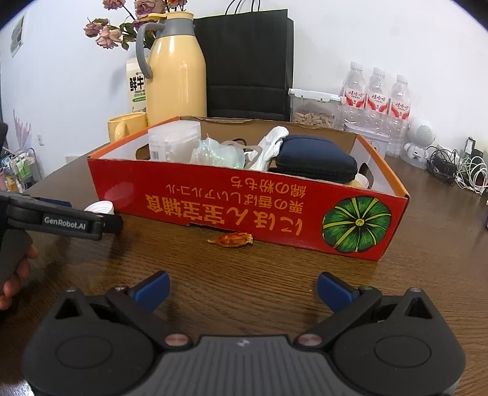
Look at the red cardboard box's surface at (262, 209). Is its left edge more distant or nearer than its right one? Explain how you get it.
Normal (right, down, forward): [-0.26, 0.51, -0.82]
Result: More distant.
